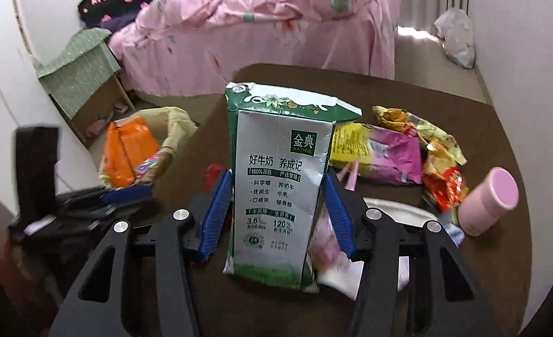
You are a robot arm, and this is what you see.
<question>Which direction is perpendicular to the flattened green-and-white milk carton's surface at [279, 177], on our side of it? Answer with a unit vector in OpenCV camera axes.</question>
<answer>[-0.07, 0.30, -0.95]</answer>
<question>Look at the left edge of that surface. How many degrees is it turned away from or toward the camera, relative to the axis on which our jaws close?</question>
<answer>4 deg away</answer>
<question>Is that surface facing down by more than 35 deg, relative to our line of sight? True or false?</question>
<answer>False</answer>
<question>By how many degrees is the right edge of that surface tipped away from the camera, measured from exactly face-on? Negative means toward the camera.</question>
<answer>-4</answer>
